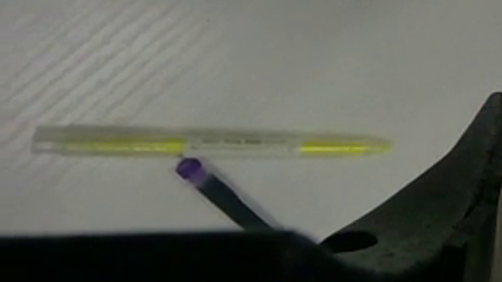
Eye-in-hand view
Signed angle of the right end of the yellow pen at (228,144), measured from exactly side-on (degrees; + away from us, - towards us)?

7

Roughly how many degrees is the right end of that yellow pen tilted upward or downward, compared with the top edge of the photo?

down by 1°

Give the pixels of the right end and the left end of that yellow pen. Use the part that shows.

(390,147) and (33,140)

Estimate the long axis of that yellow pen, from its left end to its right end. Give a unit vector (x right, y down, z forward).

[0.99, 0.06, 0.14]

